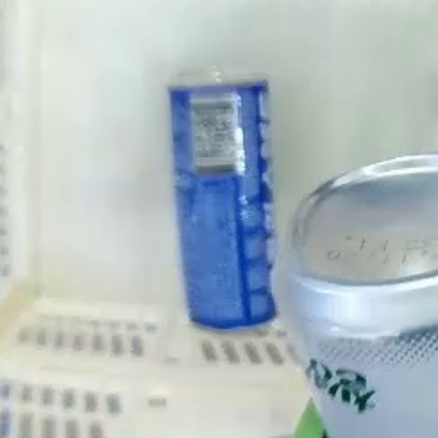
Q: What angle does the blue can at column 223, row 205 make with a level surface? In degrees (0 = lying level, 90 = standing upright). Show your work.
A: Ends: upper column 219, row 82; lower column 231, row 329
Axis, lower to upper (right, down, forward): (-0.05, -0.93, -0.36)
Up: (-0.15, 0.33, -0.93)
Result: 2 degrees.
